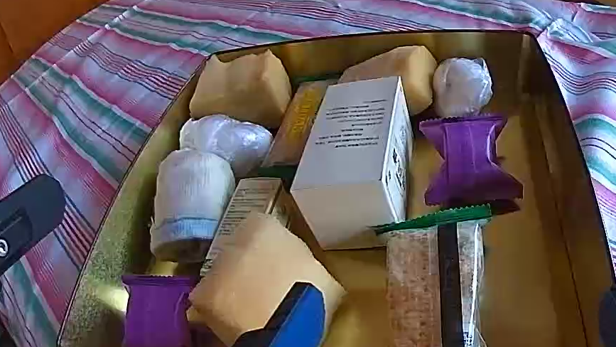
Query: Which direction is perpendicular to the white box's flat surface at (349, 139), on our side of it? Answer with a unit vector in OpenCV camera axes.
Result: [-0.31, -0.71, -0.63]
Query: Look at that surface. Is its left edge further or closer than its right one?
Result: Further.
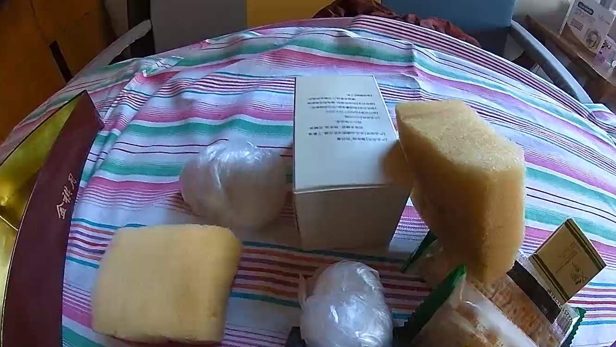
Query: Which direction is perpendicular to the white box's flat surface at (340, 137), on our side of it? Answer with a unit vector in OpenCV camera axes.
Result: [-0.04, -0.67, -0.74]
